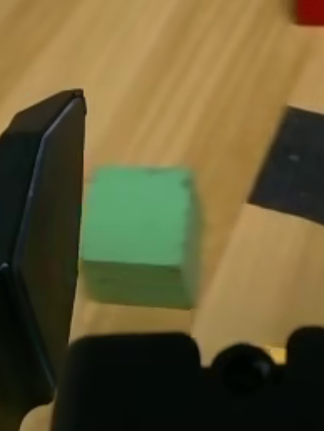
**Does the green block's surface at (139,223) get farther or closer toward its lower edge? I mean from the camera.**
closer

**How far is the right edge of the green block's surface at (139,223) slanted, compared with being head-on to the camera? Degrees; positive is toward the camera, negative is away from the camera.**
12

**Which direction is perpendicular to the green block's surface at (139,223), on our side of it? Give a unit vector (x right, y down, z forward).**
[-0.16, -0.44, -0.88]

